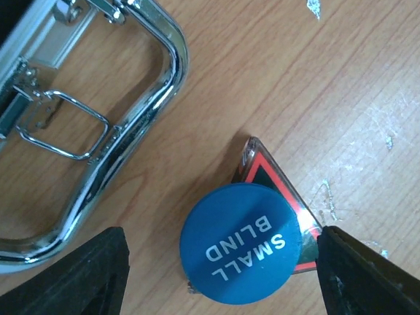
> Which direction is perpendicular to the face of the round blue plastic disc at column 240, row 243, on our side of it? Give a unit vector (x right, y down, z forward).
[0.08, 0.15, -0.99]
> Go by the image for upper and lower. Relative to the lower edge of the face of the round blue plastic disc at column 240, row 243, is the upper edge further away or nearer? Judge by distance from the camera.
nearer
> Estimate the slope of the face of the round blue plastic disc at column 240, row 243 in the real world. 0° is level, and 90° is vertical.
2 degrees
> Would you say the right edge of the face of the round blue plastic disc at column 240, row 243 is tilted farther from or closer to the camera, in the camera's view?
farther
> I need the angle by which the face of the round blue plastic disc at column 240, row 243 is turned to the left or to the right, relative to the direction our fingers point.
right by 7 degrees
